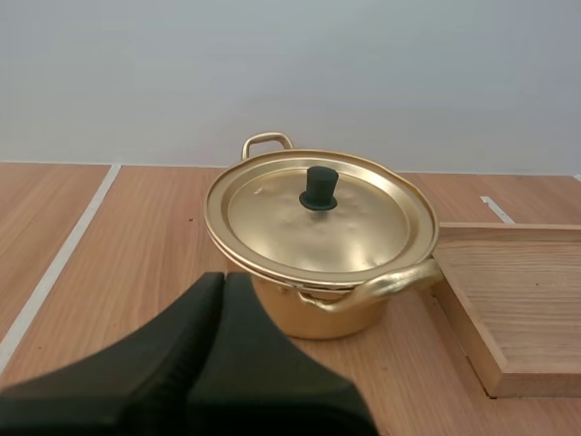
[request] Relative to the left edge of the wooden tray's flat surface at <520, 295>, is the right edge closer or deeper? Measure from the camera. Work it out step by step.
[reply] Normal (right, down, forward): (0.07, -0.82, -0.56)
Result: Deeper.
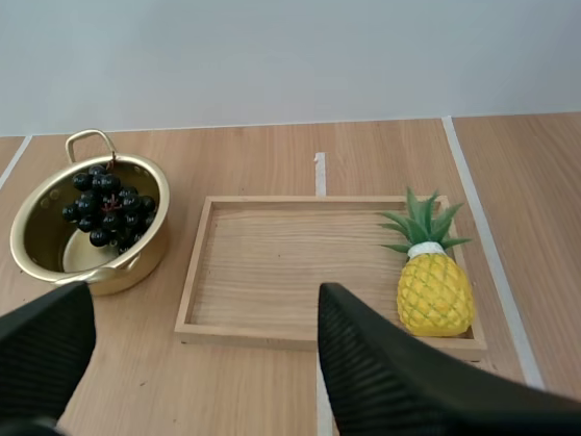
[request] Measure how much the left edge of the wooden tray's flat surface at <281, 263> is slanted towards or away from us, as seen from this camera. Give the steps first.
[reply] Normal (right, down, forward): (-0.07, -0.59, -0.81)
Result: 5 degrees away.
